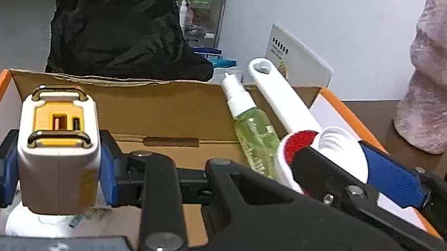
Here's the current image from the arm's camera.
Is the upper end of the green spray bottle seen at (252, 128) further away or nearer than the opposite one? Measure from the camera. Further away.
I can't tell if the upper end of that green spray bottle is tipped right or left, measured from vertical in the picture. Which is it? Left.
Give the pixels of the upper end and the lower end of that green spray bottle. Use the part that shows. (226, 73) and (274, 184)
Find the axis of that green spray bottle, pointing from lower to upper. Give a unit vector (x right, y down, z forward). x=-0.39, y=-0.88, z=0.27
